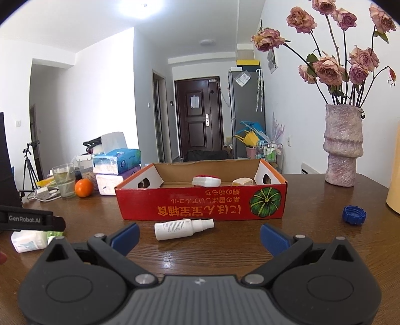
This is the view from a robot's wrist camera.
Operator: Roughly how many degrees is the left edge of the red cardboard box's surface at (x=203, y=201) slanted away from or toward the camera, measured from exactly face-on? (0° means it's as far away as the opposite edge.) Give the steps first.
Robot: Normal (right, down, forward): (-0.10, 0.27, -0.96)
Result: 5 deg away from the camera
